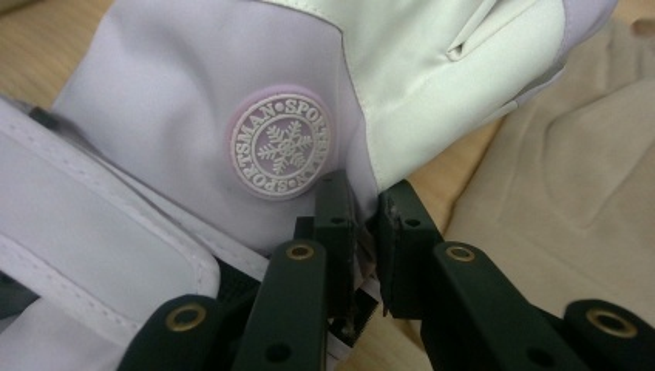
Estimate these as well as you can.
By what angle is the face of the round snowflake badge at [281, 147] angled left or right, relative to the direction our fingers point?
13° right.
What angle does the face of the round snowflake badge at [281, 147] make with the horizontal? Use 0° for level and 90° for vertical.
47°.
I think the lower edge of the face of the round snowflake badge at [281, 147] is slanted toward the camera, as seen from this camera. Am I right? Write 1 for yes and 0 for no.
0
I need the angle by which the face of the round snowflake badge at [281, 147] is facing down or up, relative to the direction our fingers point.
1° down.
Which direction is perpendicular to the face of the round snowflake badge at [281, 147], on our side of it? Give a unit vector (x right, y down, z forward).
[0.23, 0.31, -0.92]
